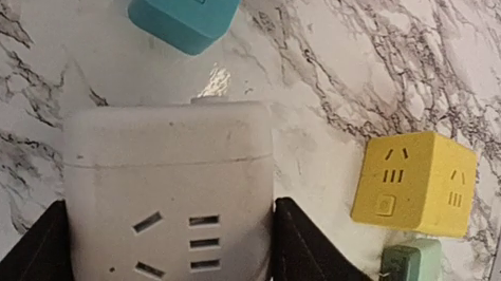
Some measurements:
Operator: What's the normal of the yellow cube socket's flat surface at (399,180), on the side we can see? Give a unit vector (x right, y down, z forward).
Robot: x=-0.84, y=-0.32, z=-0.44
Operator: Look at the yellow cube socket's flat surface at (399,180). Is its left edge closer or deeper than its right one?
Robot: deeper
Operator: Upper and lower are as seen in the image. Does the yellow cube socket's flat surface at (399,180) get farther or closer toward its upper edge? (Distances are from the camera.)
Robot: farther
